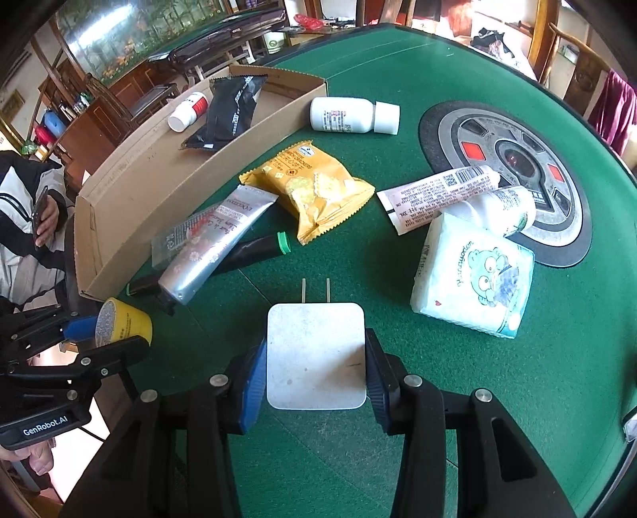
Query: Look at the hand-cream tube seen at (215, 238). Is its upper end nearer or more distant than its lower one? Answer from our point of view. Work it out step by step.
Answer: Ends: upper (265, 183); lower (171, 297)
Axis, lower to upper (right, down, forward): (0.48, -0.76, 0.44)
Result: More distant.
